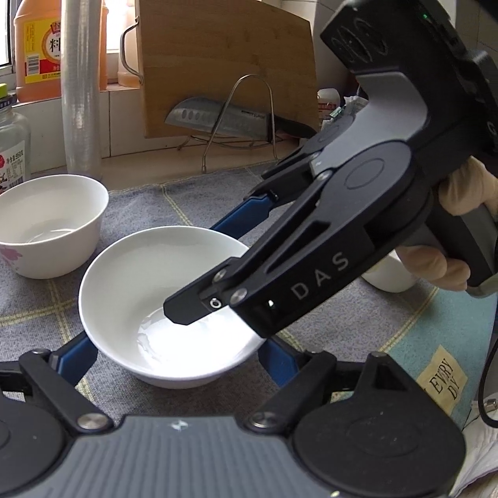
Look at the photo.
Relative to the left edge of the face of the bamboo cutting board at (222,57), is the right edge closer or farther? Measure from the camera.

farther

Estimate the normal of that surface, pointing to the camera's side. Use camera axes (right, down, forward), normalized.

(0.65, 0.30, -0.70)

